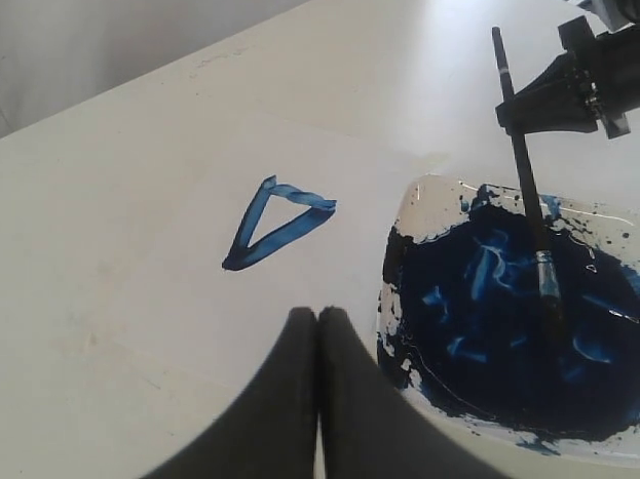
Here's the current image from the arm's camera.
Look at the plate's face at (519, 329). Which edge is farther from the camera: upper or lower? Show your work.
Normal (right, down, forward): x=0.02, y=-0.59, z=-0.81
Result: upper
